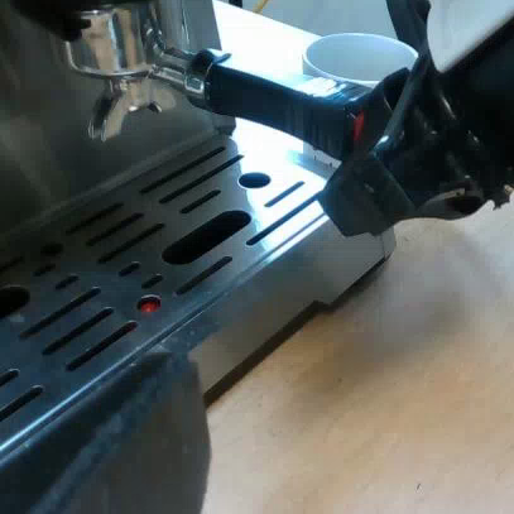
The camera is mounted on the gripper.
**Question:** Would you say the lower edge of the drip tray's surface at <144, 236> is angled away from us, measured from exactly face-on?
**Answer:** No.

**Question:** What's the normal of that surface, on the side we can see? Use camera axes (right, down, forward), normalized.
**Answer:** (-0.04, -0.78, -0.62)

